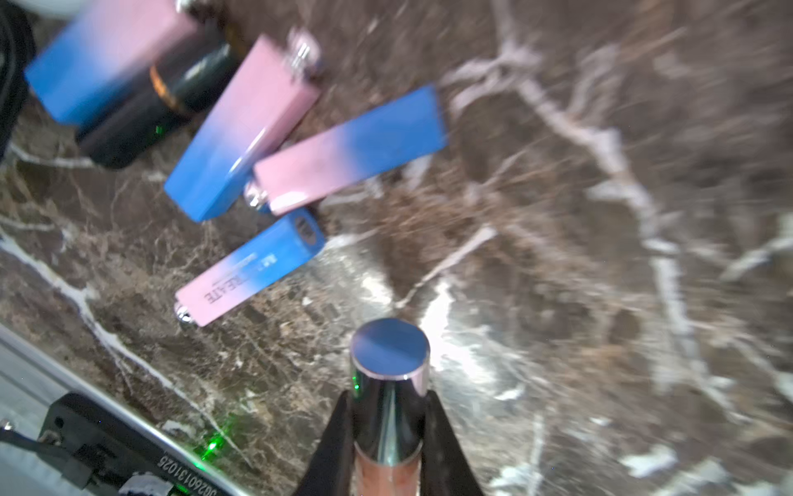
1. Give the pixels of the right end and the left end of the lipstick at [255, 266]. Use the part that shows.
[316, 223] and [179, 320]
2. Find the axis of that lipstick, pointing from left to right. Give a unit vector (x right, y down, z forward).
x=0.84, y=-0.48, z=-0.25
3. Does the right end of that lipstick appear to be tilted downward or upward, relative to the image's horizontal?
up
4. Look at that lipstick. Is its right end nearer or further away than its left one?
nearer
